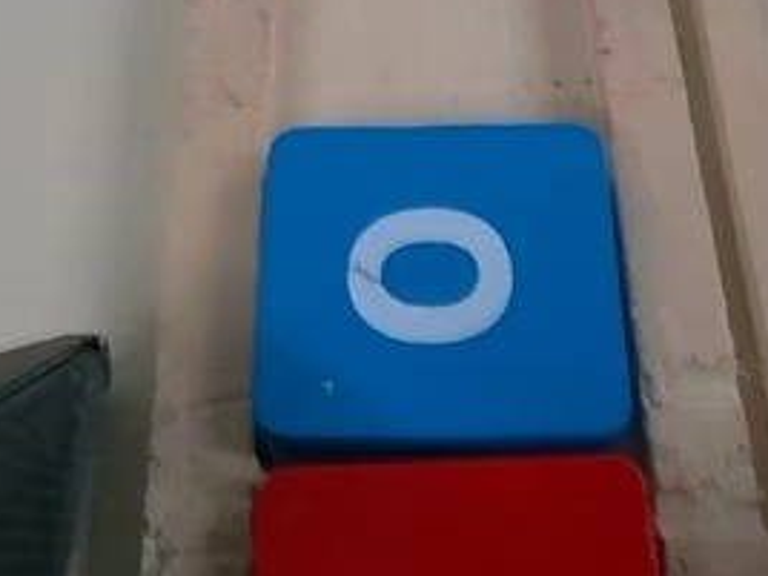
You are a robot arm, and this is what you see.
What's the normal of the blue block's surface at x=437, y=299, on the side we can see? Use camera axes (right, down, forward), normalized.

x=-0.05, y=-0.45, z=-0.89

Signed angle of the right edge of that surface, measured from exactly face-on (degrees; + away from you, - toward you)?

-1

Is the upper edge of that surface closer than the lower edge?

No.

